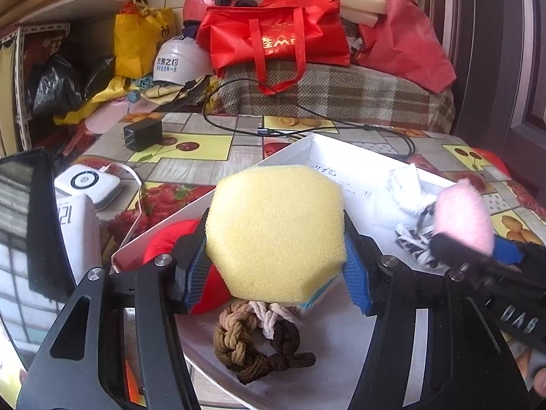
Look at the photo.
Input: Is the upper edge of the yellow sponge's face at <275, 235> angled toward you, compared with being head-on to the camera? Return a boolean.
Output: False
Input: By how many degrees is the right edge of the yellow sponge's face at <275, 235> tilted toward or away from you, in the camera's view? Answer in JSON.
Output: {"direction": "away", "degrees": 4}
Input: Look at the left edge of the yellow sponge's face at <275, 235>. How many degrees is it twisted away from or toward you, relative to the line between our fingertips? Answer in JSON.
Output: {"direction": "toward", "degrees": 3}
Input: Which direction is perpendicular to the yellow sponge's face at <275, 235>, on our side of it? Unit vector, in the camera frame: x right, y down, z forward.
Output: [0.06, -0.46, -0.89]
